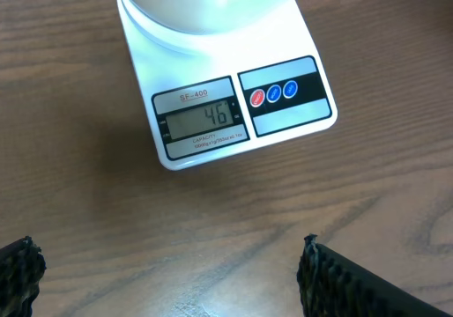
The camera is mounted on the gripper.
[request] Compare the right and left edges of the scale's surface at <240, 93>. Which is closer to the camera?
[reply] left
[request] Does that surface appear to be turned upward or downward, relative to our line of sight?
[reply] up
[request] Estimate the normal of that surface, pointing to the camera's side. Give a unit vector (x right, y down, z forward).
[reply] (0.22, -0.13, -0.97)
